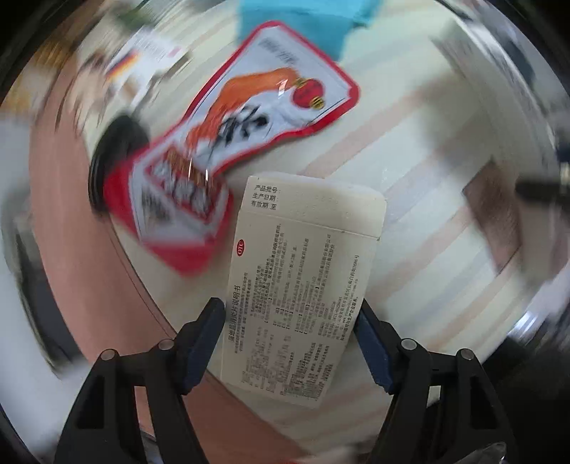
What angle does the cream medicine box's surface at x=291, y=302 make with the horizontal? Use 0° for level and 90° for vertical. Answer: 1°
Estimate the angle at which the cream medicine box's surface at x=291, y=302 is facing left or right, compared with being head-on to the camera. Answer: left by 9°
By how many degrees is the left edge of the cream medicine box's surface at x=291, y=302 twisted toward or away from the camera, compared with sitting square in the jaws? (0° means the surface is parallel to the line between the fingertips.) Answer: away from the camera by 11°
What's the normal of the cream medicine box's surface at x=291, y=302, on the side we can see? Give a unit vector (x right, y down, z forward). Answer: [-0.18, 0.01, -0.98]
